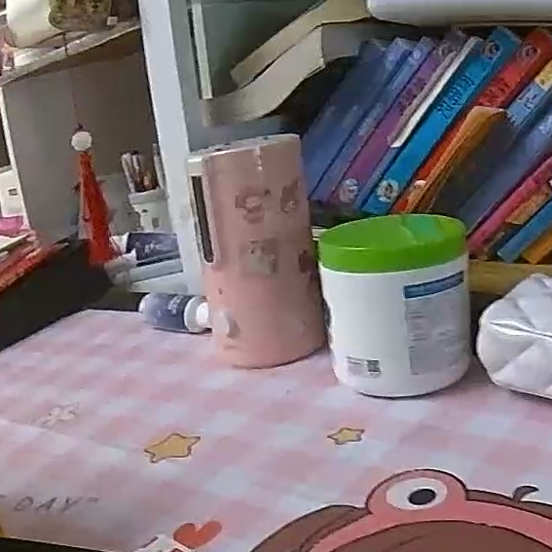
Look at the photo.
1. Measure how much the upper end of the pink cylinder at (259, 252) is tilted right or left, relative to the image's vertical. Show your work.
Ends: upper (246, 139); lower (275, 365)
Result: Left by 7 deg
